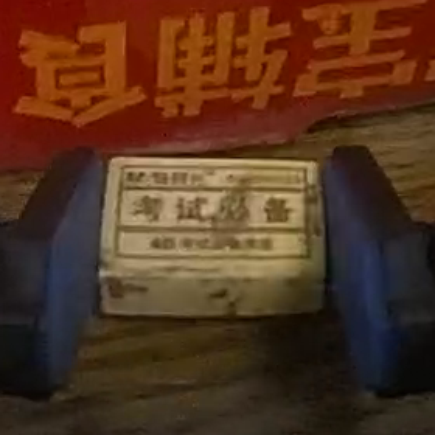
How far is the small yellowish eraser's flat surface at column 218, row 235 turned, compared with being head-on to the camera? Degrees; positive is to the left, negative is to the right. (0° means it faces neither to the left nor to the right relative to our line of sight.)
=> -1
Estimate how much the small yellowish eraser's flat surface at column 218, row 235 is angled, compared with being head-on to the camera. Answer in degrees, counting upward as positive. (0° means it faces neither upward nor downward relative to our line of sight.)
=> 30
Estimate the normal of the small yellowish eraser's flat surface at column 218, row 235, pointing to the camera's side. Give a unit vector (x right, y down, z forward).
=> [0.01, -0.51, -0.86]
